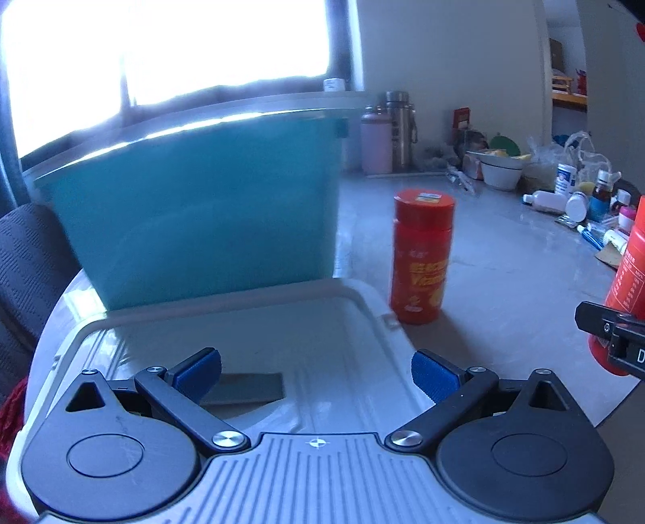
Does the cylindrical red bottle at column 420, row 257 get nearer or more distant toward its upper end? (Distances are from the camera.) Nearer
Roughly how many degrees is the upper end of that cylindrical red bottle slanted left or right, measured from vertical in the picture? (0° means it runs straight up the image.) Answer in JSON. {"direction": "right", "degrees": 6}
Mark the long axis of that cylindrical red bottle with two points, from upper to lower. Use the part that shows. column 425, row 190 and column 412, row 324
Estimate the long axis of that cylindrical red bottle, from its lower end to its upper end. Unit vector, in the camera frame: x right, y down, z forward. x=-0.04, y=-0.91, z=-0.42
